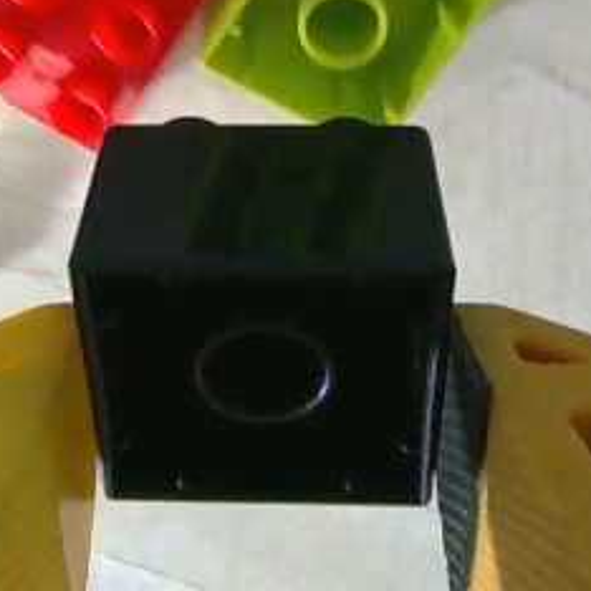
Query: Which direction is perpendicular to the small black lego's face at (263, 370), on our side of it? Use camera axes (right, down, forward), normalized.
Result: (0.01, 0.64, -0.77)
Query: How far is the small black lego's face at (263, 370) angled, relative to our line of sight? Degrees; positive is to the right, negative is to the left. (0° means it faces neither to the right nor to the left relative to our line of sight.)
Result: -2
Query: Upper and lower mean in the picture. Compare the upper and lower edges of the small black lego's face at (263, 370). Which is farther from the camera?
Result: lower
